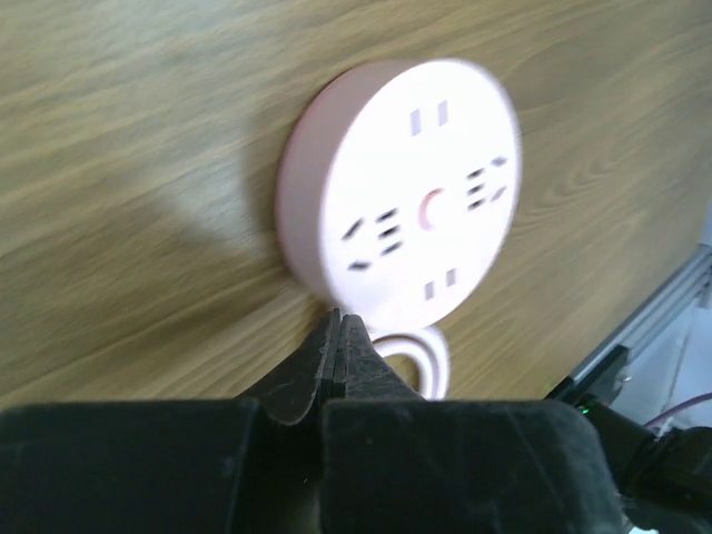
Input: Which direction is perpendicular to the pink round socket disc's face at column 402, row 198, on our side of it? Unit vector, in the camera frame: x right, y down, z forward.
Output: (0.58, 0.33, -0.74)
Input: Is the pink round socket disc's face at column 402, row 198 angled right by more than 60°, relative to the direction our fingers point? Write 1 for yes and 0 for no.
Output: 0
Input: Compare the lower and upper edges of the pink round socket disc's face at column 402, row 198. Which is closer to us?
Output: upper
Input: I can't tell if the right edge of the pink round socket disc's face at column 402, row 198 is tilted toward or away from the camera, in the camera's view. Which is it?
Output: away
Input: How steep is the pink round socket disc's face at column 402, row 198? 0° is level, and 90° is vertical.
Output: 1°
